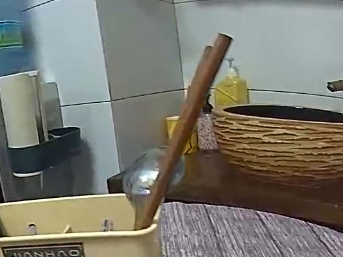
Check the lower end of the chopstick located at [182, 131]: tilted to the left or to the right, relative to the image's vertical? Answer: Left
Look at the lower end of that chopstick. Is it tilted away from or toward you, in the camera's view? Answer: Away
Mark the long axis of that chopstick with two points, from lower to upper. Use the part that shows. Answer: [142, 231] and [222, 33]
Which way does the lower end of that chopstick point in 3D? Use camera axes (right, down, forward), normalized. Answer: (-0.35, 0.91, 0.20)
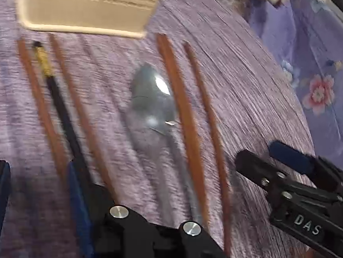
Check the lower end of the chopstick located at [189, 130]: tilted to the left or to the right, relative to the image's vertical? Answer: Right
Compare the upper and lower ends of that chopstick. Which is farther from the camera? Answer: Upper
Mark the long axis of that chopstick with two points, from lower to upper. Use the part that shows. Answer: [204, 230] and [159, 33]
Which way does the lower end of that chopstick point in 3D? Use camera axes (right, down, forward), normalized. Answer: (0.17, 0.83, -0.53)
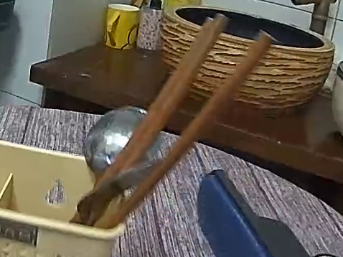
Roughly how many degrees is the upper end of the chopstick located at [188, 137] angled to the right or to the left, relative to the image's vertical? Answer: Right by 40°
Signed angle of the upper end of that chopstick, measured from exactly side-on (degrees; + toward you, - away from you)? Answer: 19
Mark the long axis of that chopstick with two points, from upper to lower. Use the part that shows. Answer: [268, 35] and [101, 234]
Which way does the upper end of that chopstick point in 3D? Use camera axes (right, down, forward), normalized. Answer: (0.61, -0.73, -0.30)
